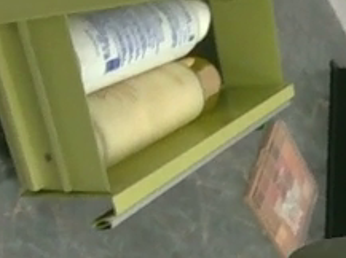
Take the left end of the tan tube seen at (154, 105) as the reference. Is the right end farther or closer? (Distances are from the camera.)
Farther
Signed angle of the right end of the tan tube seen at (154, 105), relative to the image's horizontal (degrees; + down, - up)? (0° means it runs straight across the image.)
-29
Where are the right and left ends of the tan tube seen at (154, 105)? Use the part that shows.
(217, 70) and (89, 142)
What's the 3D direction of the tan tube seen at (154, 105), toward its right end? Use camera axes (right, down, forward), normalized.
(0.49, -0.34, 0.80)
